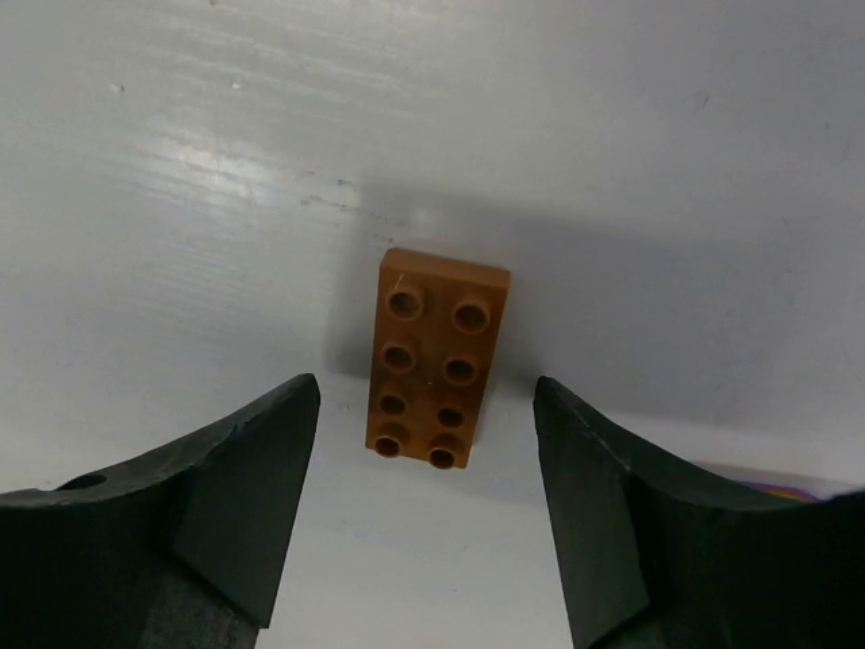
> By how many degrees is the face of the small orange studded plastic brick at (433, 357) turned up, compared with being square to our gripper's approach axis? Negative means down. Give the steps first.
Normal (right, down, forward): x=-0.15, y=0.52, z=-0.84
Fingers: x=0.02, y=-0.77, z=0.64
Result: 19
